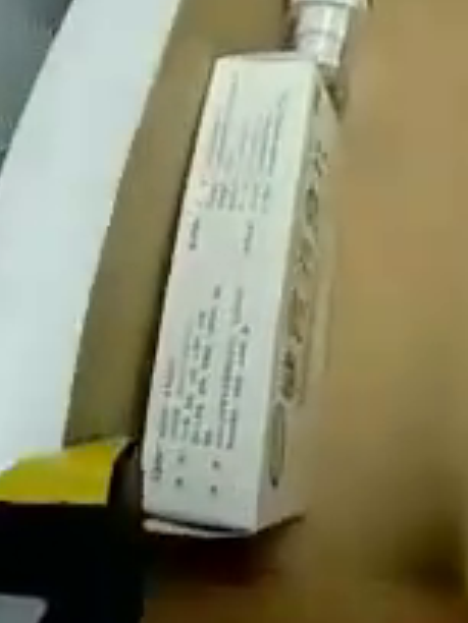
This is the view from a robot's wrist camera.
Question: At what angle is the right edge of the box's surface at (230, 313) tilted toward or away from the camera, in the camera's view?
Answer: toward the camera by 14°

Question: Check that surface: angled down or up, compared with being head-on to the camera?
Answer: up

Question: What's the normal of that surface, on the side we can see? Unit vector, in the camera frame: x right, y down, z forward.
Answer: [-0.23, -0.22, -0.95]

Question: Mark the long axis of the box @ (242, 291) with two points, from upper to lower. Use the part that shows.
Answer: (277, 52) and (217, 530)

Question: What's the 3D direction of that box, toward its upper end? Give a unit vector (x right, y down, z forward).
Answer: [0.13, -0.98, 0.18]

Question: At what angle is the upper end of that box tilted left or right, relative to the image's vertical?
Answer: right by 7°

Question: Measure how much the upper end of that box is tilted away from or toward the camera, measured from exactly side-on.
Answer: away from the camera by 14°

